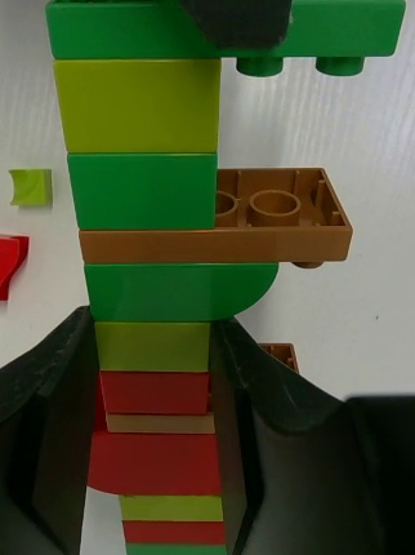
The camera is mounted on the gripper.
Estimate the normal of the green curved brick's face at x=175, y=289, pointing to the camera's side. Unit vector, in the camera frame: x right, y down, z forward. (0.00, 0.60, -0.80)
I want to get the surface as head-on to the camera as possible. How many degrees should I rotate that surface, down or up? Turn it 38° up
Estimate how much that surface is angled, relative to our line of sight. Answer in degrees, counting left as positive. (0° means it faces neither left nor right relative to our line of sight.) 4
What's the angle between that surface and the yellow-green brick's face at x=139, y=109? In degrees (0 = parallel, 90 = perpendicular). 2°
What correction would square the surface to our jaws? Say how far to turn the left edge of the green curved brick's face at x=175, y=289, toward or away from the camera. Turn it 3° toward the camera
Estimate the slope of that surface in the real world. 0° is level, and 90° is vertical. 26°
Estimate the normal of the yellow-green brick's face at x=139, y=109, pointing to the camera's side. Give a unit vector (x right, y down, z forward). (0.01, 0.62, -0.78)
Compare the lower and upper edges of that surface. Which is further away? Lower
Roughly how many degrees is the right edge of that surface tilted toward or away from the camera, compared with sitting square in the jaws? 2° toward
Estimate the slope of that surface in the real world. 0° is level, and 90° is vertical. 28°
